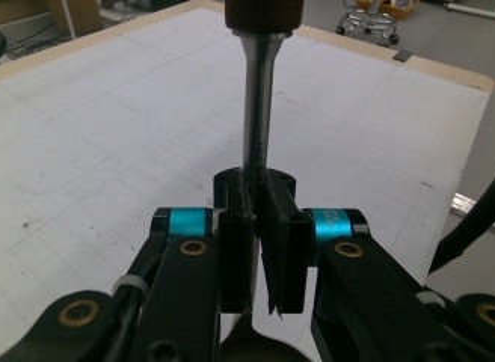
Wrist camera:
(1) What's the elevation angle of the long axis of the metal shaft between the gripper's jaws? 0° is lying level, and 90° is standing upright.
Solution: 62 degrees
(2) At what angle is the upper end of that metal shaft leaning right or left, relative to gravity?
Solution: 5 degrees left
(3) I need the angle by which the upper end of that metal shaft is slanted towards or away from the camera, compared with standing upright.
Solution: 28 degrees away from the camera
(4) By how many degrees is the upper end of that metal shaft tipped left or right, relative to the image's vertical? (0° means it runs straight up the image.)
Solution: 2 degrees right
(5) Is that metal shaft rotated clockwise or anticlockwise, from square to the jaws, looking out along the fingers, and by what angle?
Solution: 0 degrees
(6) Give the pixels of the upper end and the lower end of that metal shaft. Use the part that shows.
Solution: x=260, y=32 and x=254, y=187
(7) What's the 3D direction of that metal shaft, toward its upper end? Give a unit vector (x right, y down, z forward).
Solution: (0.03, -0.96, -0.28)
